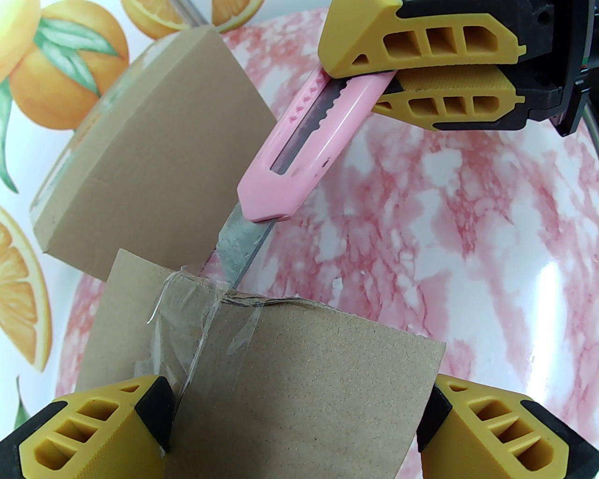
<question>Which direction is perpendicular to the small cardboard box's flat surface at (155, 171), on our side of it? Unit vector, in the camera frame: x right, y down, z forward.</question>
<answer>x=0.79, y=0.34, z=-0.51</answer>
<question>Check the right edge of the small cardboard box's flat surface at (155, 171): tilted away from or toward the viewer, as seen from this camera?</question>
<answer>away</answer>
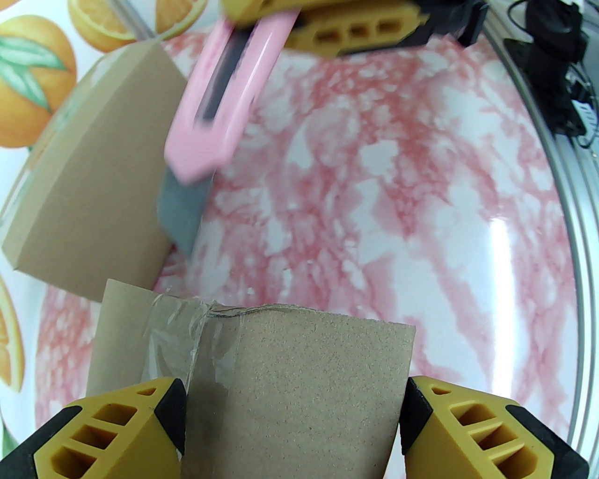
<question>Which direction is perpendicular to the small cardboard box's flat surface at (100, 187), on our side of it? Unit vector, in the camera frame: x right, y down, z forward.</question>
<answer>x=0.88, y=0.28, z=-0.38</answer>
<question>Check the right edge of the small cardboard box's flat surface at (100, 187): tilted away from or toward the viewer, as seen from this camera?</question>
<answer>away</answer>
